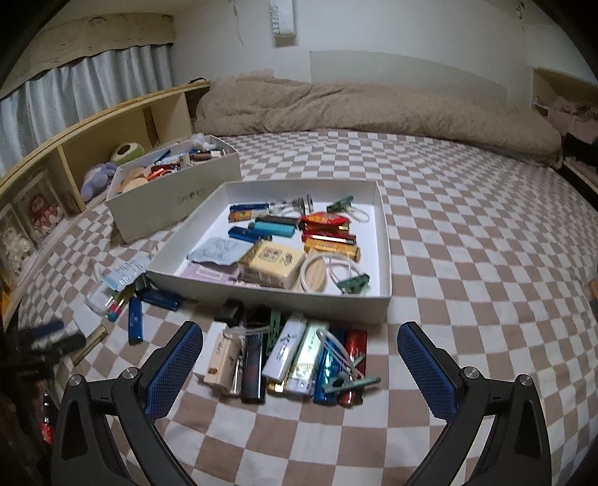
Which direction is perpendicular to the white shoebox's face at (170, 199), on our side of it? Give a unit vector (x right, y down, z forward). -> (0.56, 0.54, -0.63)
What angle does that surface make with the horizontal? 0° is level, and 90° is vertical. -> 86 degrees
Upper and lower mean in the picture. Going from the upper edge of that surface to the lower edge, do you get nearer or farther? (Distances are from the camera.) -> farther
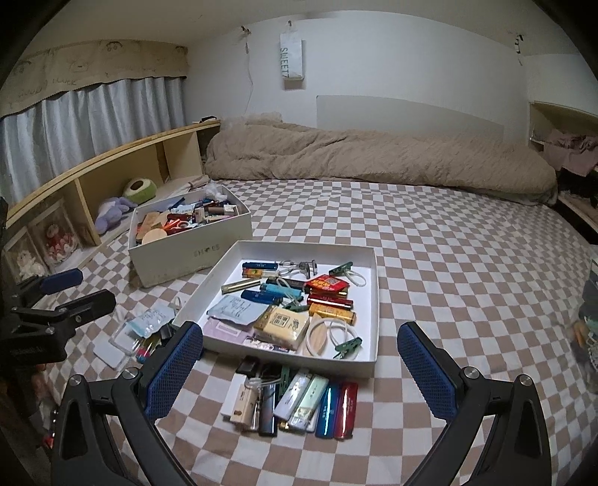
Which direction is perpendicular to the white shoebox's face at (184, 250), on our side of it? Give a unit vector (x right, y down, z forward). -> (0.54, 0.46, -0.70)
